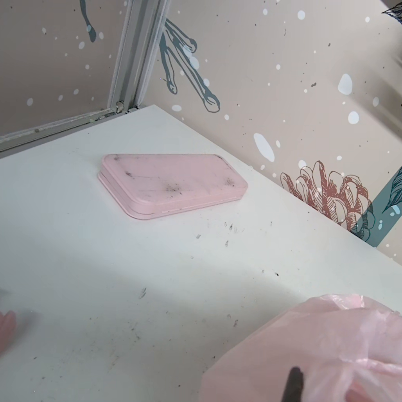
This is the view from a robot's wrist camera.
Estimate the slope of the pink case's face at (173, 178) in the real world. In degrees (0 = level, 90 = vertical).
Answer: 0°
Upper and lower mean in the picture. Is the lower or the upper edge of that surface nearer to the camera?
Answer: the lower edge
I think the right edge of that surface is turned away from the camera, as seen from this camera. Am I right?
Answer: yes
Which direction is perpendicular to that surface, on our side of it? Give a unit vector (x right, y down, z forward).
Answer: [0.35, -0.74, -0.57]
